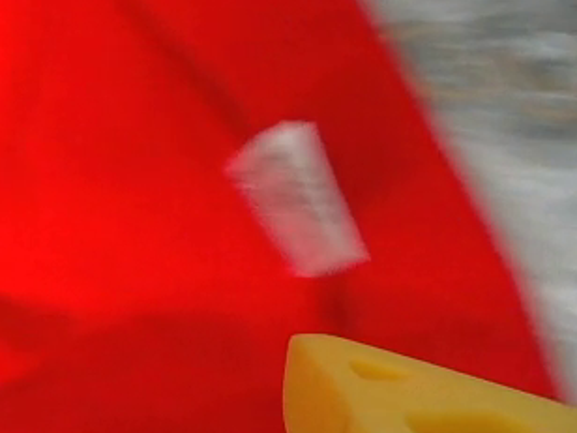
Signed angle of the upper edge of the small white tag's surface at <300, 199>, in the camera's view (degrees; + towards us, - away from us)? -2
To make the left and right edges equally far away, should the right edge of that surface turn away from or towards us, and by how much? 0°
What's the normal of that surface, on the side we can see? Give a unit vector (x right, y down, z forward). (-0.02, -0.02, -1.00)
